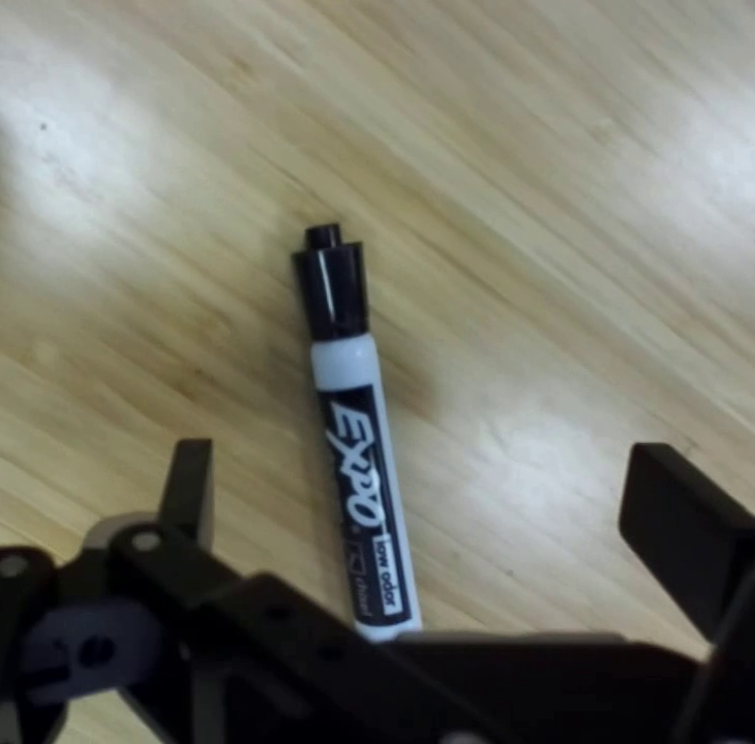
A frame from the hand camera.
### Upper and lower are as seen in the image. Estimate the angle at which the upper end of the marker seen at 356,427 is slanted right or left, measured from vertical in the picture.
9° left

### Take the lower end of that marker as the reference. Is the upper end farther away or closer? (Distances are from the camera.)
closer

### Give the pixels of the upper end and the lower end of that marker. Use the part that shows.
322,225 and 391,639

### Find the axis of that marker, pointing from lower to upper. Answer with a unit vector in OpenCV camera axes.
[-0.16, -0.98, -0.13]

